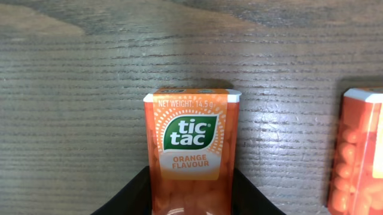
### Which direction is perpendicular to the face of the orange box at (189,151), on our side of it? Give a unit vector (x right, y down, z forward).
(-0.01, 0.19, -0.98)

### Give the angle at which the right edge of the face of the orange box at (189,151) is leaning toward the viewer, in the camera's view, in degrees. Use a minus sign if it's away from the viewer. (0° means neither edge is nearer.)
1

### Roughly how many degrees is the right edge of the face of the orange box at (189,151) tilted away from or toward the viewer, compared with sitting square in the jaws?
2° away

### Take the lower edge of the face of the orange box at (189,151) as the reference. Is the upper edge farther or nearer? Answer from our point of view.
Nearer

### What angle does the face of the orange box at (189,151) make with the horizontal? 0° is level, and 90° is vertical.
2°

